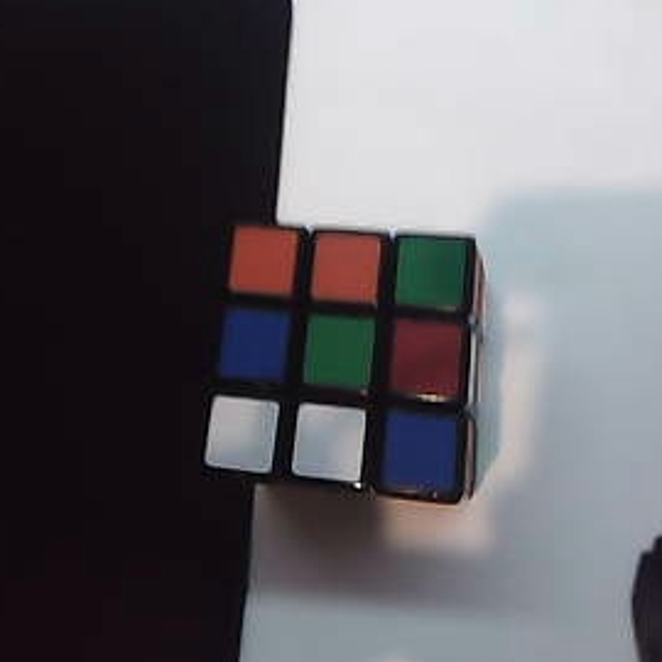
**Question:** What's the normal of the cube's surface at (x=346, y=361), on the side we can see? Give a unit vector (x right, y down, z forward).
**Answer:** (-0.16, -0.15, -0.98)

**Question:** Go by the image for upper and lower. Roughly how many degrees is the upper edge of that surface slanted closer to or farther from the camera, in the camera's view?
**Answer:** 7 degrees farther from the camera.

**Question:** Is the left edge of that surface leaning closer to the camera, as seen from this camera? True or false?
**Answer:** False.

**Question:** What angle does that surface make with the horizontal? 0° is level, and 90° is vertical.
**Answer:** 0 degrees.

